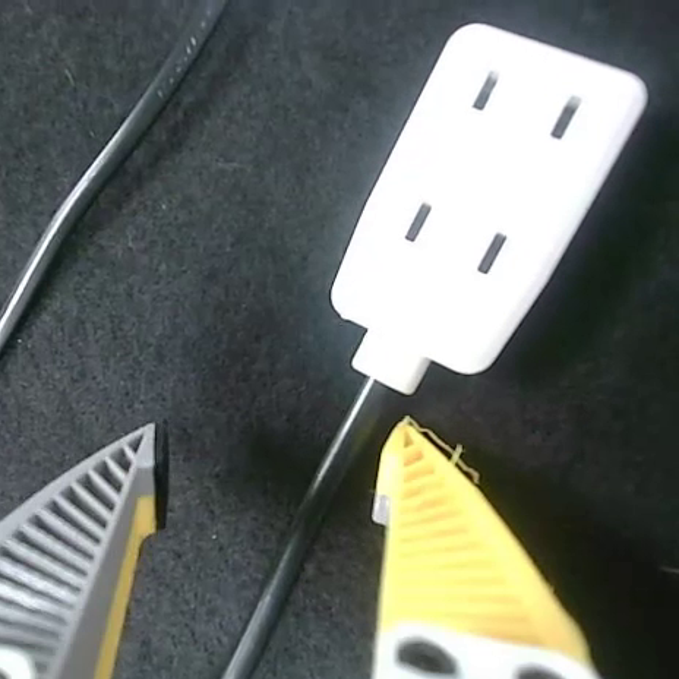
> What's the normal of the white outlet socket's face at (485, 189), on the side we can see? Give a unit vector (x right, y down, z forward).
x=-0.17, y=0.01, z=-0.98
